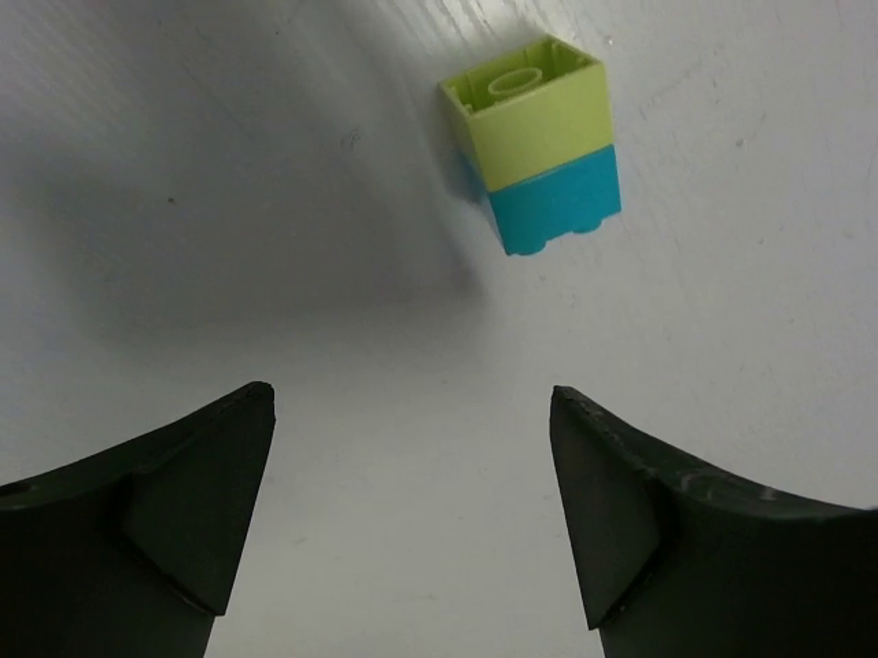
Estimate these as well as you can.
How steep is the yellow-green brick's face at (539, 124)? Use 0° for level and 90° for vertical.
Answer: 0°.
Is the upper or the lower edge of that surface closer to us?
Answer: The upper edge.
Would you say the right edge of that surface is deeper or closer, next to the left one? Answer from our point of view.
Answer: Deeper.
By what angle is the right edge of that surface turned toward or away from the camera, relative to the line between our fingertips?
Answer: 11° away from the camera.
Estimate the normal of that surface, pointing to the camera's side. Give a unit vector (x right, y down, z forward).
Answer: [0.19, 0.59, -0.78]
